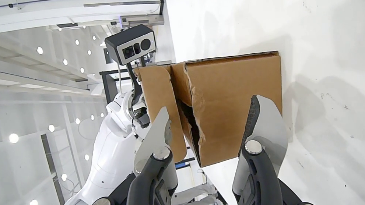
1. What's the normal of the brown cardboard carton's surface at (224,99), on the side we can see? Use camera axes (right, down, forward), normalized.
x=0.09, y=0.19, z=-0.98
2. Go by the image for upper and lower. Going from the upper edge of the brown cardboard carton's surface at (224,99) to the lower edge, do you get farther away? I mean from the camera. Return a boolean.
true
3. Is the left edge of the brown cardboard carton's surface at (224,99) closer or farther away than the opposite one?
closer
